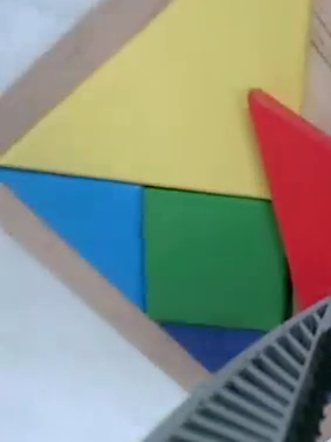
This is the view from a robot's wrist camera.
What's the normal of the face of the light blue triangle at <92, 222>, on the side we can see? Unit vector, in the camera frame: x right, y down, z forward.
(-0.35, 0.36, -0.87)
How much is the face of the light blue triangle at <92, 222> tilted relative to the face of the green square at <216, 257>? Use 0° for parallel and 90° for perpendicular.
1°
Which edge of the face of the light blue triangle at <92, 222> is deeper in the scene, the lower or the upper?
lower
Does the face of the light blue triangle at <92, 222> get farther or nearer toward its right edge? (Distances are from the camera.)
nearer
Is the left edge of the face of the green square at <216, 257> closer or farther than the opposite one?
farther
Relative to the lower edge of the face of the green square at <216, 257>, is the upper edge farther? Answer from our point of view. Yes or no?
no
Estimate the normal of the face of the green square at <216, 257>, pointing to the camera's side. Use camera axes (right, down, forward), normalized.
(-0.35, 0.34, -0.87)
